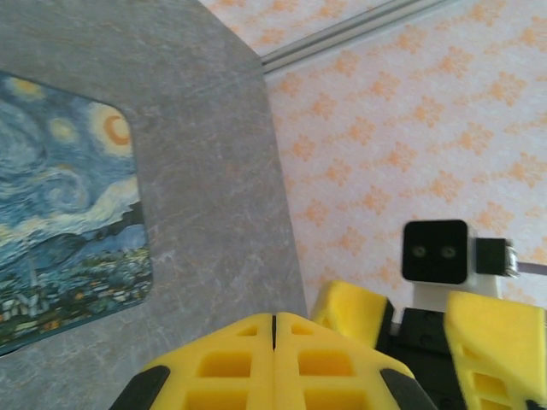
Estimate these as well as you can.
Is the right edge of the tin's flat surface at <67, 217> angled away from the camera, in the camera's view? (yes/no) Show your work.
Normal (right, down, forward): (0.89, -0.19, -0.41)
Result: yes

